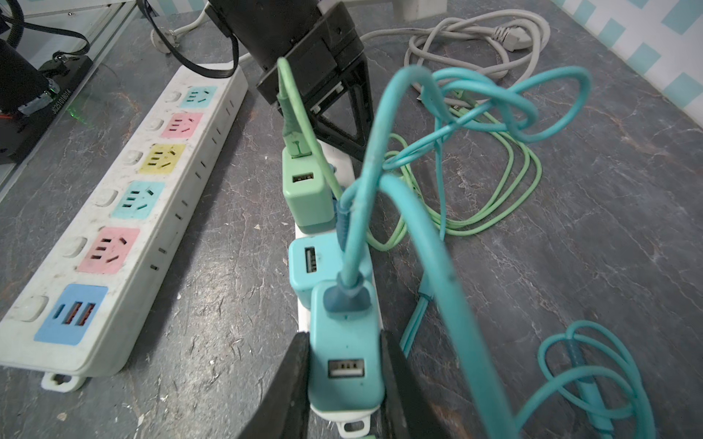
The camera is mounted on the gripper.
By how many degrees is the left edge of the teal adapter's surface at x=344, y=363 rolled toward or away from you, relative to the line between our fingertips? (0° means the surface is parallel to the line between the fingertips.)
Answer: Away from me by 1 deg.
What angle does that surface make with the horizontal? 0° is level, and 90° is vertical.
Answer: 10 deg.
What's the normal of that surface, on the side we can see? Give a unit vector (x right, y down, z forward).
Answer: x=0.01, y=-0.34, z=-0.94
